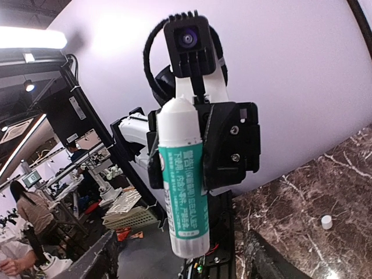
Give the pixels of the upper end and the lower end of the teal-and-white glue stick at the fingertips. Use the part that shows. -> (174, 98) and (192, 257)
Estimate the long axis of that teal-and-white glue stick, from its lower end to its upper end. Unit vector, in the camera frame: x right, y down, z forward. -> x=-0.11, y=-0.99, z=-0.11
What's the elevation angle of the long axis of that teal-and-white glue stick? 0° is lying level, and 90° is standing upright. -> 64°
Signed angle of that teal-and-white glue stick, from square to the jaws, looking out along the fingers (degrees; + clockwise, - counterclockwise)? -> -6
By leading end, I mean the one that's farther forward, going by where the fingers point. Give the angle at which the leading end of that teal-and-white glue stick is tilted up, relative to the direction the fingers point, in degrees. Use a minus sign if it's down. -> 71
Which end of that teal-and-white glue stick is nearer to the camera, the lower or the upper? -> Upper
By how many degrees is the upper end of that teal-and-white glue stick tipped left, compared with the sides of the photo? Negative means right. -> 6
